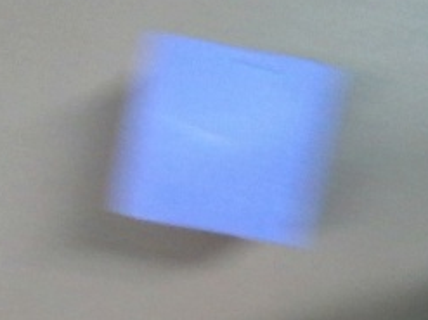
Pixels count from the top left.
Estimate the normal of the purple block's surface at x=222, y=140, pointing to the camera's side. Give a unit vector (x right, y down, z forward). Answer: (0.14, -0.07, -0.99)
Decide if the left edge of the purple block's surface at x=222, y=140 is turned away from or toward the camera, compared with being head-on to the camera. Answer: toward
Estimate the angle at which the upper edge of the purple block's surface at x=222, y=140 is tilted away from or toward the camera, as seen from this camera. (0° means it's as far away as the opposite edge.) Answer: away by 5 degrees
